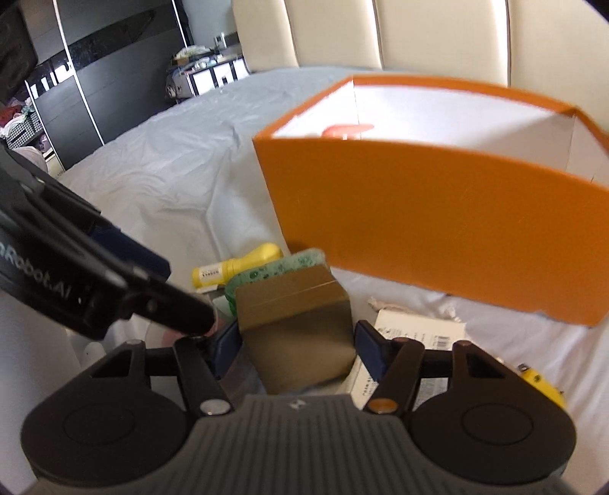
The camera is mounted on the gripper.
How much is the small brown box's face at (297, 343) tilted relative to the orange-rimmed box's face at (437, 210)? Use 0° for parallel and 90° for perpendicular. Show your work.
Normal (right, down, forward): (0.25, 0.24, -0.94)
Other normal: (-0.46, 0.68, -0.57)
Result: 54 degrees

